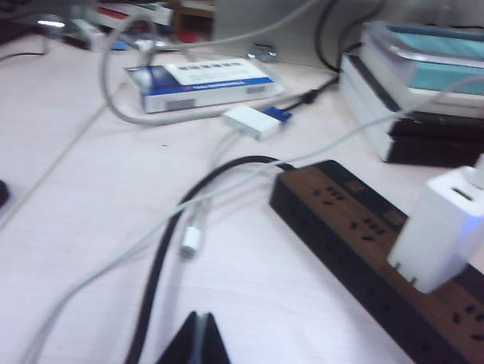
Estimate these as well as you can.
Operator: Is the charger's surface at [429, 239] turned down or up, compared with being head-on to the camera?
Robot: down
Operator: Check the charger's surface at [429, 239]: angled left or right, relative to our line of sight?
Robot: left
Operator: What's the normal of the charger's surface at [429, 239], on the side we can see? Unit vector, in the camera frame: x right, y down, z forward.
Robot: (-0.86, 0.23, -0.45)
